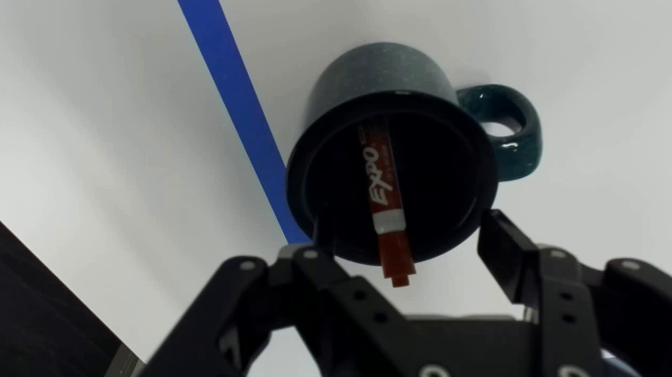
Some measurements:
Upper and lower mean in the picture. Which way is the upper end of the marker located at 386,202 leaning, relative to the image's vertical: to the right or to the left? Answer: Left.
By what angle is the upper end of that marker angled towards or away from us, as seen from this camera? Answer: Away by 6 degrees.
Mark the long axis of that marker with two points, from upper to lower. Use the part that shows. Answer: 372,120 and 400,287
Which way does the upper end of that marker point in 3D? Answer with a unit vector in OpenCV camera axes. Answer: x=-0.14, y=-0.98, z=0.16
